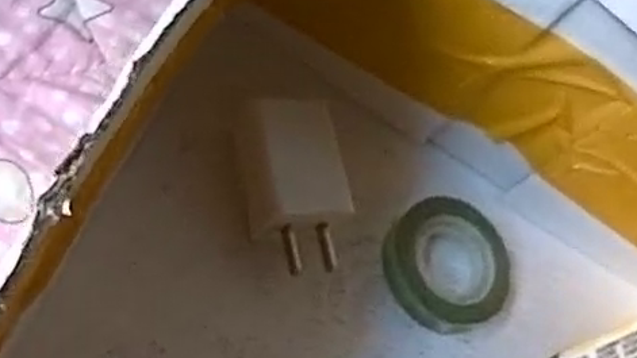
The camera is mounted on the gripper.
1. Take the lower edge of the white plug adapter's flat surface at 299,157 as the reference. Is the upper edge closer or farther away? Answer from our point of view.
farther away
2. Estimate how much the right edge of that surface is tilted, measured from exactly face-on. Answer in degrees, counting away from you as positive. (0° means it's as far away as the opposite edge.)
30
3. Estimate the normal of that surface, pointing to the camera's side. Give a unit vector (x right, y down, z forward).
(0.47, -0.39, -0.79)
